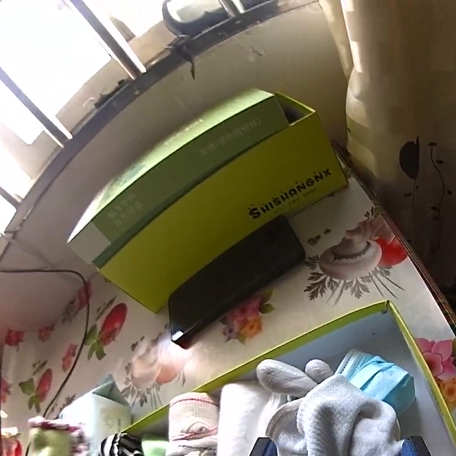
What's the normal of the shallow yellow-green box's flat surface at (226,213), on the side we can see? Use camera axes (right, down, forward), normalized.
[0.16, 0.51, -0.84]
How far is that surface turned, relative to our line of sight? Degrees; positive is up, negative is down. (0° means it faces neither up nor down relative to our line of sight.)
-29
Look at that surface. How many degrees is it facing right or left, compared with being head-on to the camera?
right by 10°
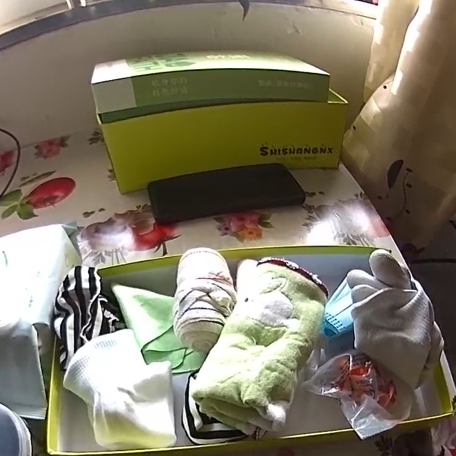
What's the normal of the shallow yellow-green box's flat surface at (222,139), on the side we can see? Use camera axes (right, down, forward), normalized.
[0.24, 0.64, -0.73]
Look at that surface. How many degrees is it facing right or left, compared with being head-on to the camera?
right by 16°
